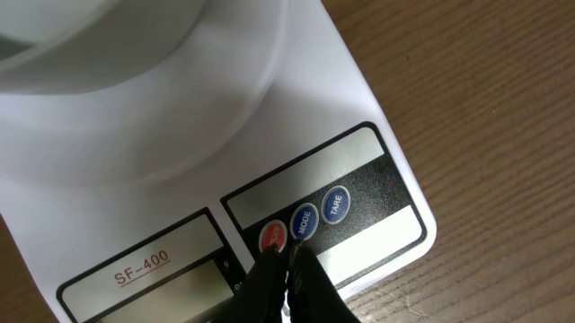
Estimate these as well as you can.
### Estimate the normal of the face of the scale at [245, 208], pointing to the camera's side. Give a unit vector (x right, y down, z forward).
[0.06, 0.09, -0.99]

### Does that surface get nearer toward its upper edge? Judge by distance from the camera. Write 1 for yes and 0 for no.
1

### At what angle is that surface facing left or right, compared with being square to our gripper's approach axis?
Right by 4 deg.

